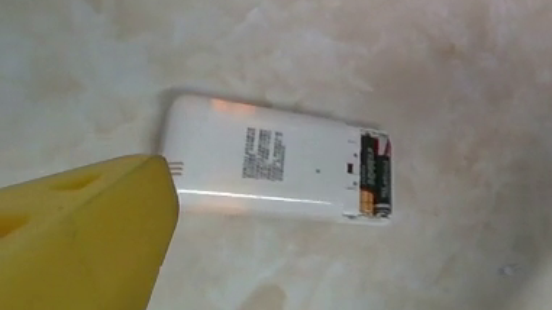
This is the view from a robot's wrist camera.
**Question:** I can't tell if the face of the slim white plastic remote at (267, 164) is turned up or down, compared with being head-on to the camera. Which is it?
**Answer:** up

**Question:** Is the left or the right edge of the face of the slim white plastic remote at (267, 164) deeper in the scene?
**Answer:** right

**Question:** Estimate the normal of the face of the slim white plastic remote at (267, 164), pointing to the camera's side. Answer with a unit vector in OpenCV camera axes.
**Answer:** (0.35, -0.29, -0.89)

